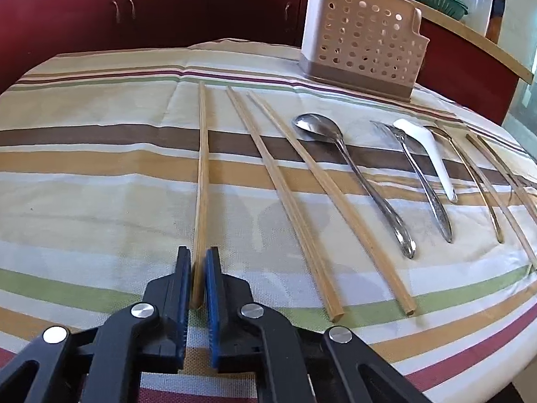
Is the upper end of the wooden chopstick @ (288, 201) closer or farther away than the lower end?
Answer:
Farther away
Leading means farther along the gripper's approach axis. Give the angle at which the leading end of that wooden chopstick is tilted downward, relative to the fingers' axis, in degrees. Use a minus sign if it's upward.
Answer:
-28
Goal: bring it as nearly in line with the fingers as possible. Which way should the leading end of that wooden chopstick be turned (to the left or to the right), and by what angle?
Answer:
Turn it to the right by 8 degrees
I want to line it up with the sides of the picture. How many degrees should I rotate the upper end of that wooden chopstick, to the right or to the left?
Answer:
Turn it to the right by 25 degrees
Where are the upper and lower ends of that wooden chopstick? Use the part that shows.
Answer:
(228, 85) and (338, 319)
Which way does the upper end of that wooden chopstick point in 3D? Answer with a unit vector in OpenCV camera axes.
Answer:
x=-0.30, y=-0.72, z=0.63
